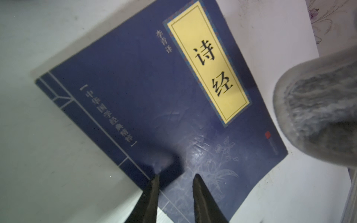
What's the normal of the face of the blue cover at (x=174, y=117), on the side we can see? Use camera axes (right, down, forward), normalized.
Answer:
x=0.37, y=0.08, z=-0.93
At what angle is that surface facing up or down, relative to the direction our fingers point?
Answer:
up by 23 deg
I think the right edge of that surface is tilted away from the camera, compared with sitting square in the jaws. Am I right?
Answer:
yep
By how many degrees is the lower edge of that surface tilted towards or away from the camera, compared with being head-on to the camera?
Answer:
away by 7 deg
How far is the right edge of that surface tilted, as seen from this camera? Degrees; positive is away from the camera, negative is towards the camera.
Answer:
20
